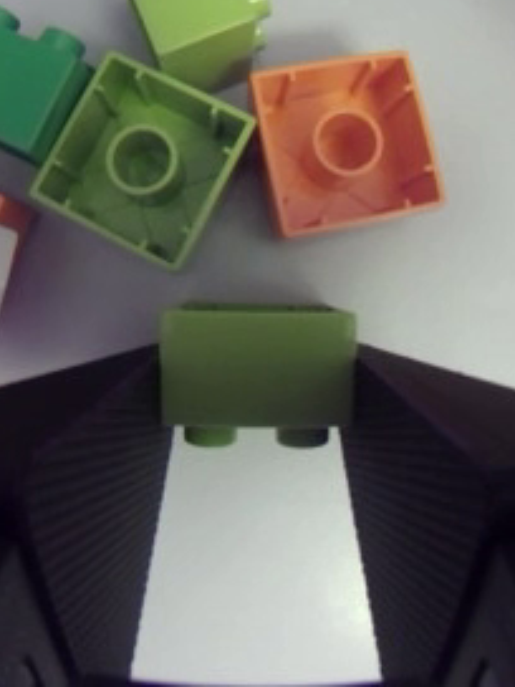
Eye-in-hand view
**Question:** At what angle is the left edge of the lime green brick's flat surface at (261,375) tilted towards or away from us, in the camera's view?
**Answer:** 3 degrees towards.

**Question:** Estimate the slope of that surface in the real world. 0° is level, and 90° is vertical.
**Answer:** 6 degrees.

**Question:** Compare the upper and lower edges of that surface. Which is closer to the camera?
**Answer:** Upper.

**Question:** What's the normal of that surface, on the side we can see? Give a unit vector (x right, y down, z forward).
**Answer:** [0.05, 0.21, -0.98]

